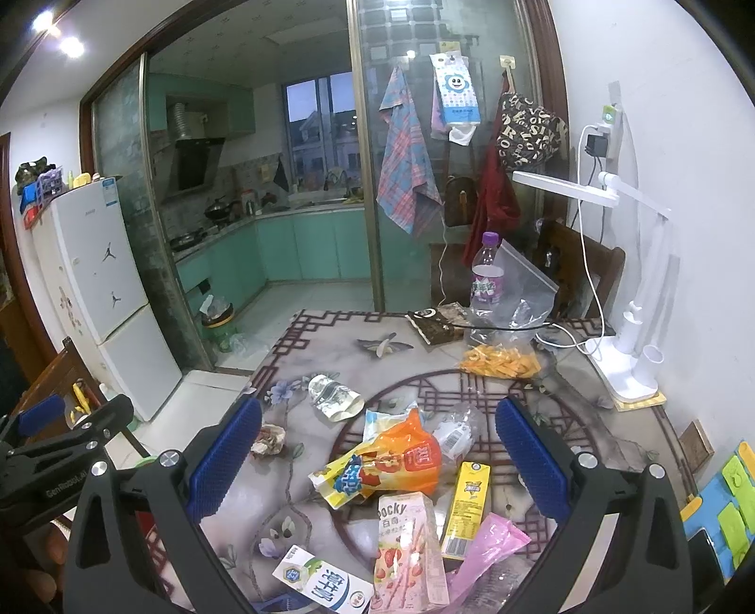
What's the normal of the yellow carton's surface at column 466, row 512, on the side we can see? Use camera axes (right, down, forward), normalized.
(-0.08, -0.89, -0.45)
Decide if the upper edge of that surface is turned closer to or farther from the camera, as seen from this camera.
Farther from the camera.
